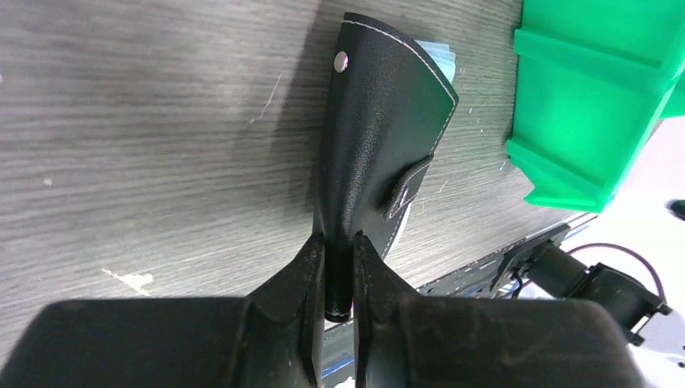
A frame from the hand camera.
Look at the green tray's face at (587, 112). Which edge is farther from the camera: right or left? The left edge.
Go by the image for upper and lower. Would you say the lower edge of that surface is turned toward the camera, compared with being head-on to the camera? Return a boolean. False
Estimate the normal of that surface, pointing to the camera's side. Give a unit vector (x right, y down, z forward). x=-0.83, y=0.55, z=-0.06
